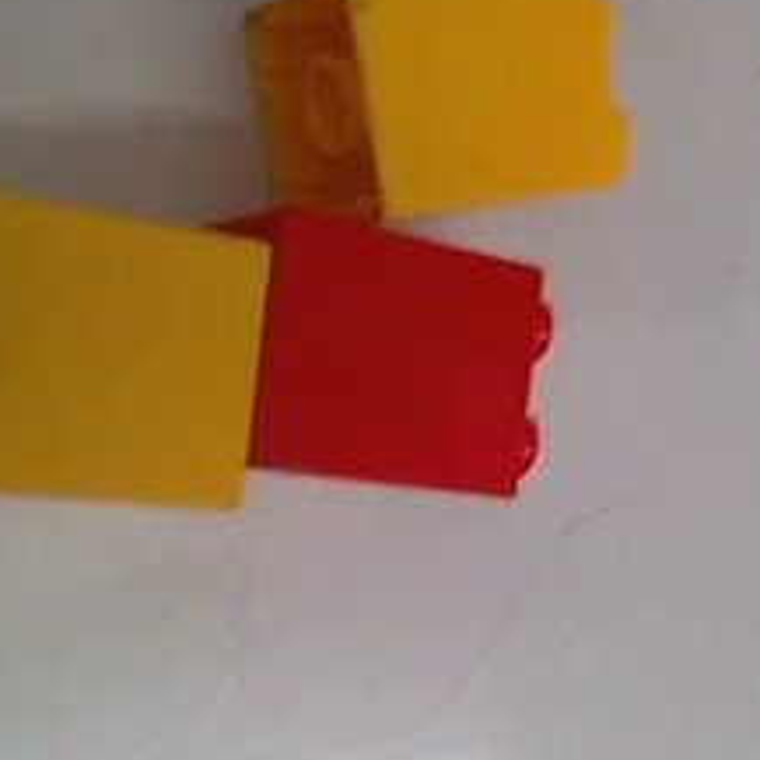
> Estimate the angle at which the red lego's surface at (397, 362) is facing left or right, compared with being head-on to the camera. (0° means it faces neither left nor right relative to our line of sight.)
Right by 29°
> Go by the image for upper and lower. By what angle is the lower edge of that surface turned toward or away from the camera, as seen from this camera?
0°
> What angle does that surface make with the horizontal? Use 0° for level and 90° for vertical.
1°
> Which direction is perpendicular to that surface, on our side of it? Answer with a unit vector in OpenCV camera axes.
x=0.48, y=0.02, z=-0.88
